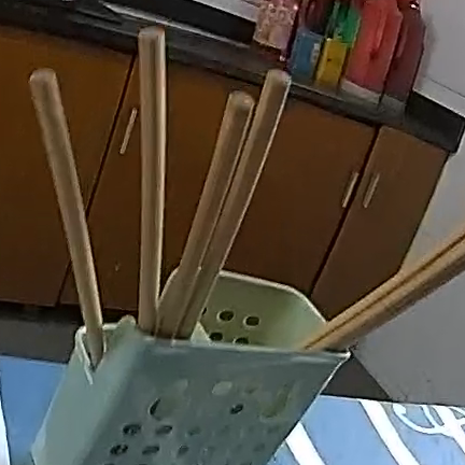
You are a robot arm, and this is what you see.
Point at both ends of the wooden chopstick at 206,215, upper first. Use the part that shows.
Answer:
247,94 and 159,334
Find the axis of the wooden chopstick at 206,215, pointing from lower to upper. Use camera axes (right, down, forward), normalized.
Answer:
x=0.29, y=-0.64, z=-0.71
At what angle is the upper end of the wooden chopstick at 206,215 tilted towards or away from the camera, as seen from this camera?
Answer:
47 degrees towards the camera.
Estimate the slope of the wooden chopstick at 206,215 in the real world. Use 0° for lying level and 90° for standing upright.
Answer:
62 degrees.
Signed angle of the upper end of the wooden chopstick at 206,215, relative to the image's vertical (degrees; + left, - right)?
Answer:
-20
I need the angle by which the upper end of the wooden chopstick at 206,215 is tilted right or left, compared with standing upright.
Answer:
2 degrees left.
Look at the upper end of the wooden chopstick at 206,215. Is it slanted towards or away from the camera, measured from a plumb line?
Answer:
Towards the camera.
